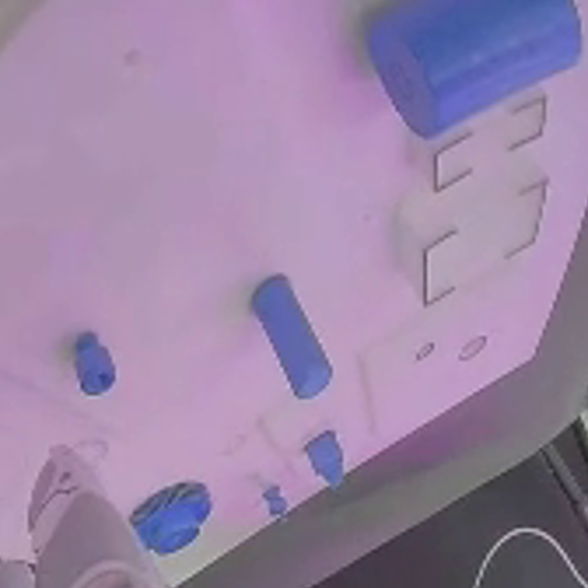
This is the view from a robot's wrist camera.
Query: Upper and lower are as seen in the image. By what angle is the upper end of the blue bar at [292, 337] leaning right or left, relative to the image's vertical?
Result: 27° left
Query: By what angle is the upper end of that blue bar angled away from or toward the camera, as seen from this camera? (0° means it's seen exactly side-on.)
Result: 30° away from the camera
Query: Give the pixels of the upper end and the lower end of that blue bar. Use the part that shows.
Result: [264, 283] and [319, 392]
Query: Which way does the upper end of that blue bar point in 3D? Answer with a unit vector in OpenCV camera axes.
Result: x=-0.46, y=-0.70, z=0.54
